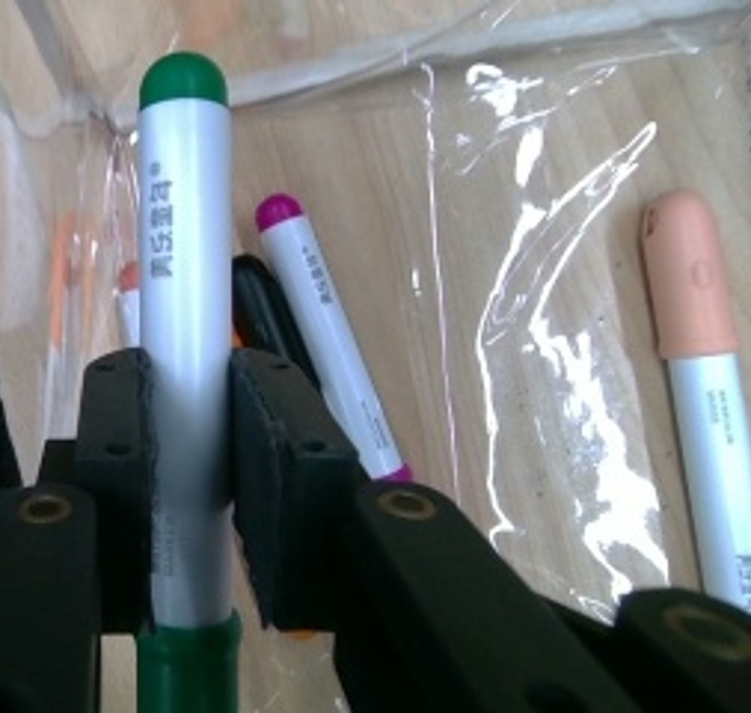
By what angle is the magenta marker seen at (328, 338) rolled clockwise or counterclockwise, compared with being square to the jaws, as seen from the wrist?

22° counterclockwise

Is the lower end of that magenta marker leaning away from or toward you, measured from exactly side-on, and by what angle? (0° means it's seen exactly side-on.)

3° toward me

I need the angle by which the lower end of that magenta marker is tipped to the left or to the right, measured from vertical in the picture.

22° to the right

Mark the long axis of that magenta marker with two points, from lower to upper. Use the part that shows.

(387, 486) and (270, 195)

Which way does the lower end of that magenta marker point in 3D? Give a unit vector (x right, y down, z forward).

(0.36, 0.93, 0.00)

